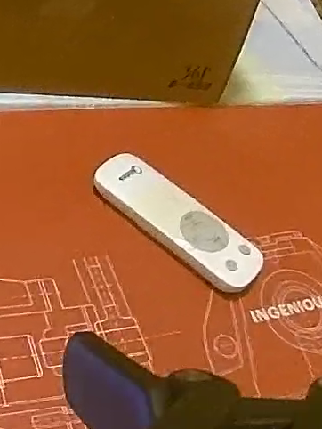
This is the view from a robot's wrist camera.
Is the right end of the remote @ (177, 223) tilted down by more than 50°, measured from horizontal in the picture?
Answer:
no
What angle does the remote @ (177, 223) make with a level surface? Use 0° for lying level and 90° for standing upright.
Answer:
2°
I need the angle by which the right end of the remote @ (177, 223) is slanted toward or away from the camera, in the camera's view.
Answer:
12° toward
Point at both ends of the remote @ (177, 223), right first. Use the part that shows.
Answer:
(252, 283) and (101, 164)
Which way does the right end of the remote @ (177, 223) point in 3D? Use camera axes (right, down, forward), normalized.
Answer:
[0.77, 0.59, -0.23]
